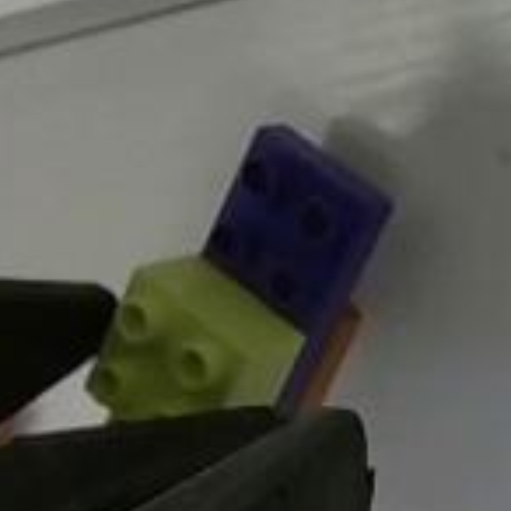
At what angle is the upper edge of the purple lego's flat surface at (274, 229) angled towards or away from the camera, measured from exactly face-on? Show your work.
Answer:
Normal (right, down, forward): [-0.44, 0.05, -0.90]
Result: 2 degrees towards
